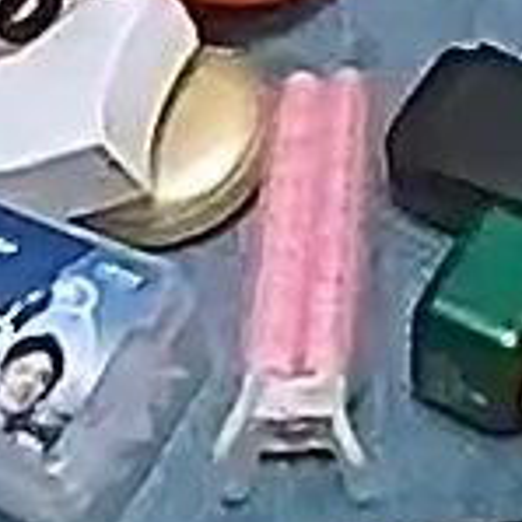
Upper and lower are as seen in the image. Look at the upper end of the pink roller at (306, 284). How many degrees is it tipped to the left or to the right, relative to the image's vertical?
To the right by 7°.
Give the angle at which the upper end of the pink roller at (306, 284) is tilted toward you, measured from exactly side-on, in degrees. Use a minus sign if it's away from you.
-31
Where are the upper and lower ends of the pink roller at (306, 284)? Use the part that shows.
(334, 66) and (282, 502)
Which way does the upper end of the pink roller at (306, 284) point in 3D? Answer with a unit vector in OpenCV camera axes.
[0.11, -0.85, 0.52]
